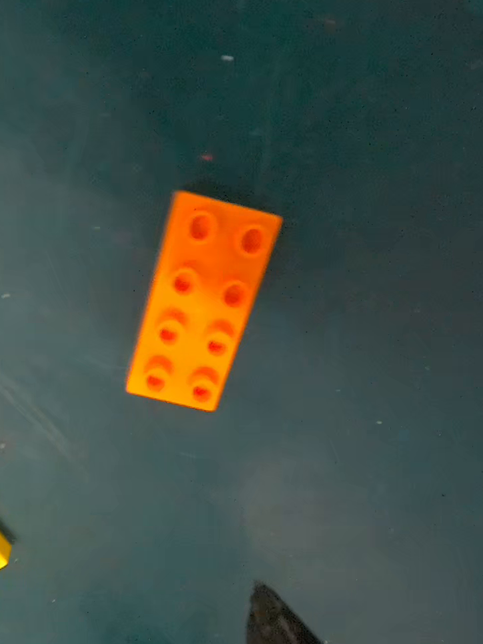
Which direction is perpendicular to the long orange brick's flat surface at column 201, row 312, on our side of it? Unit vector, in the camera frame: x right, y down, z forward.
(0.25, 0.23, -0.94)

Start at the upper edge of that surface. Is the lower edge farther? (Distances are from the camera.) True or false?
True.

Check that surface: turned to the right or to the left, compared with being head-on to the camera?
Right.

